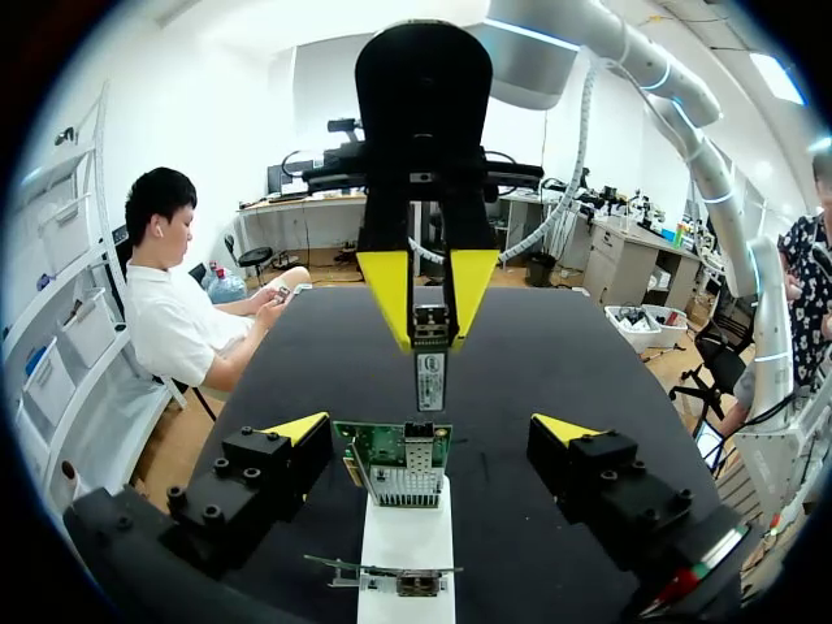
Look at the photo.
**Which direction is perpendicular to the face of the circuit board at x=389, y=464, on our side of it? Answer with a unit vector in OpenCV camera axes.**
x=-0.06, y=0.46, z=-0.89

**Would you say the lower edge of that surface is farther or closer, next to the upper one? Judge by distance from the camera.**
farther

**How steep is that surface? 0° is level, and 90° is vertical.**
85 degrees

